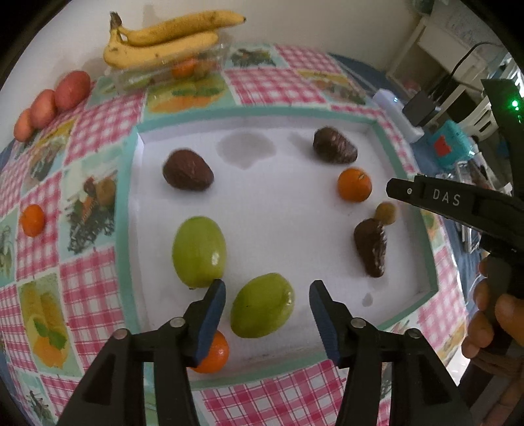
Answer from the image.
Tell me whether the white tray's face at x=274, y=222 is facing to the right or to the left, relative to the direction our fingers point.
To the right
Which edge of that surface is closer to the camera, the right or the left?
The left edge
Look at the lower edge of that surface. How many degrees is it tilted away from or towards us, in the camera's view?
Towards us by 18 deg
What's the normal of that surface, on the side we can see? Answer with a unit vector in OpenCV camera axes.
x=0.16, y=-0.34, z=-0.93
